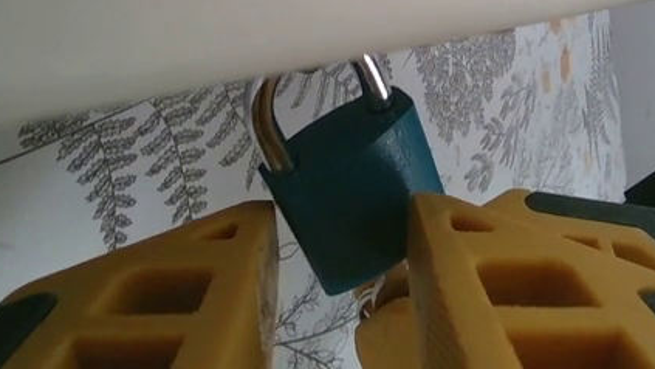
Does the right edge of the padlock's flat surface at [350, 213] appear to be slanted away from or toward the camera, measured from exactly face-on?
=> Away.
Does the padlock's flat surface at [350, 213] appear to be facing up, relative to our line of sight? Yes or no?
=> No.
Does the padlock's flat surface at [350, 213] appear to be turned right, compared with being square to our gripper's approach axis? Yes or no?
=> Yes.
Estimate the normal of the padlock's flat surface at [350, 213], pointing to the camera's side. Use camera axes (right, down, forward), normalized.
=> [0.14, 0.49, -0.86]
